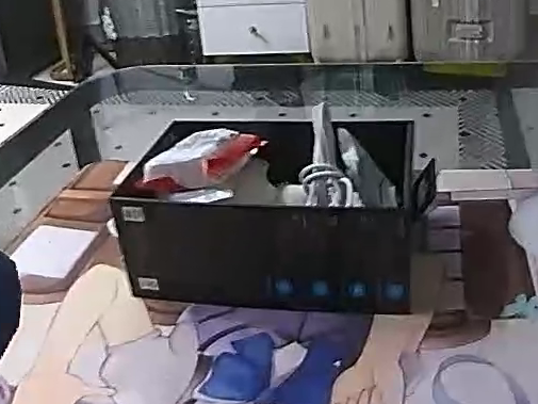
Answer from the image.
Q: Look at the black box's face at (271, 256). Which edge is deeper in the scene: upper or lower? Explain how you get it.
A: Normal (right, down, forward): (-0.22, 0.50, -0.84)
Result: Lower.
